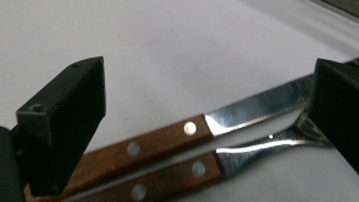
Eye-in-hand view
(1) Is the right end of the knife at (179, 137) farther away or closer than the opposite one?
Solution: farther away
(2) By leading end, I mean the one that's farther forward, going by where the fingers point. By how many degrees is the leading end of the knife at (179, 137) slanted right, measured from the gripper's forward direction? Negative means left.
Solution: 70
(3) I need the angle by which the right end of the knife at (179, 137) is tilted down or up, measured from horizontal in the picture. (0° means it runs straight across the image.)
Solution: up by 21°
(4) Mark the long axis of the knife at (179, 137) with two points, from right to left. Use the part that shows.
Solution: (316, 83) and (26, 196)
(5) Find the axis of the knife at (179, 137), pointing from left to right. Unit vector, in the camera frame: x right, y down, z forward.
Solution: x=0.92, y=-0.32, z=0.20
